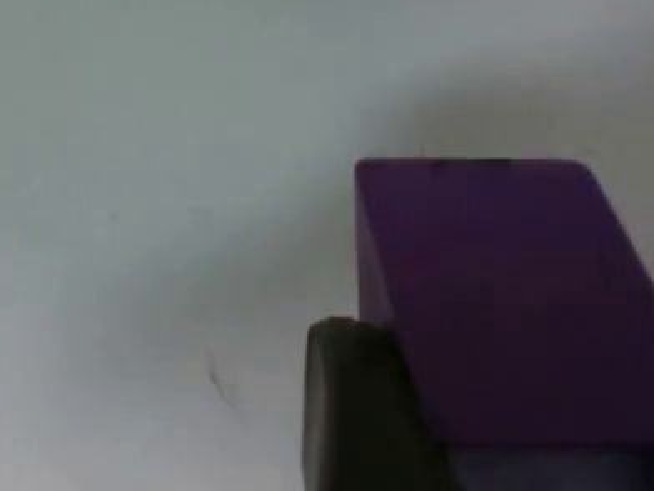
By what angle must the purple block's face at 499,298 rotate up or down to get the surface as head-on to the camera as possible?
Turn it 42° down
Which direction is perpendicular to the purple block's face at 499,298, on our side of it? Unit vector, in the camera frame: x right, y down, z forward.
x=-0.05, y=-0.70, z=-0.71
